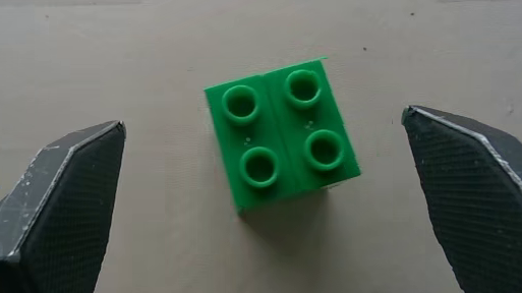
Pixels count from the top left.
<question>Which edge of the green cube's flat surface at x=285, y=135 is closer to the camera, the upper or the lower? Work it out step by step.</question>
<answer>Normal (right, down, forward): [0.00, -0.23, -0.97]
Result: The lower edge</answer>
